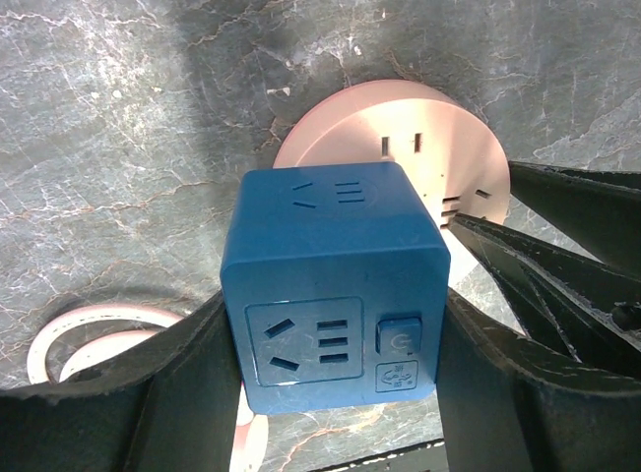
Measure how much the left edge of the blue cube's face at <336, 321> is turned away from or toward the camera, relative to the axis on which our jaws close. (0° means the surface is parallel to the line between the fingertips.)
Toward the camera by 5°
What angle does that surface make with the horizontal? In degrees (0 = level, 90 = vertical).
9°
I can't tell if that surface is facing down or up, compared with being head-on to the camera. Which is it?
Down
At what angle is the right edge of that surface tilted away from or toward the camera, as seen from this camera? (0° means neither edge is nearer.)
Away from the camera by 6°
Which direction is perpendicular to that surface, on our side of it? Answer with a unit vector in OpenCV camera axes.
[0.05, 0.49, -0.87]
